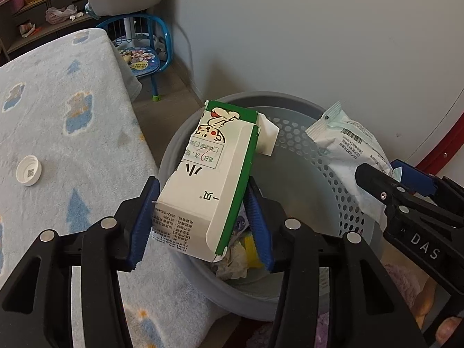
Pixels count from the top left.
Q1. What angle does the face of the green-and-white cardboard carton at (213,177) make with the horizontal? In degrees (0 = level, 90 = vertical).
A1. 3 degrees

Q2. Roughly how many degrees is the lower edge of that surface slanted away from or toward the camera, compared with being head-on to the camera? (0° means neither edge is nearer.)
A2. toward by 24 degrees

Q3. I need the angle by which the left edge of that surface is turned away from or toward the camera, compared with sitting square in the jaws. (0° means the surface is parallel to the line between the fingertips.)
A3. away by 1 degree

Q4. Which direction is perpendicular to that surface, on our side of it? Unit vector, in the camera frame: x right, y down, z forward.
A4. x=0.12, y=-0.43, z=-0.90

